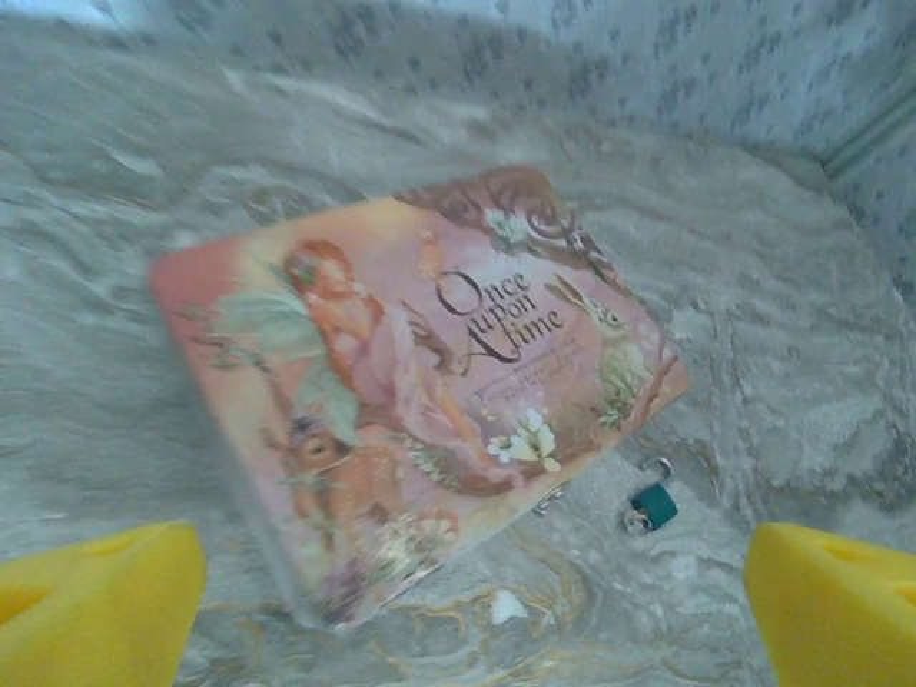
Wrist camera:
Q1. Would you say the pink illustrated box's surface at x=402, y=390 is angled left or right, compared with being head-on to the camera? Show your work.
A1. Normal (right, down, forward): [0.35, -0.45, -0.82]
Result: right

